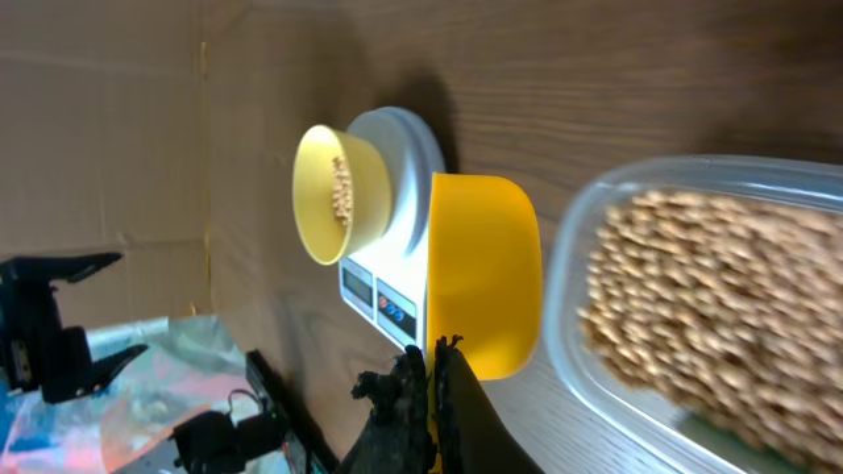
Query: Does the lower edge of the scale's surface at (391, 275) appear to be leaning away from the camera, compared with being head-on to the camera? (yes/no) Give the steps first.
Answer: Normal (right, down, forward): (-0.79, 0.21, -0.58)
Result: yes
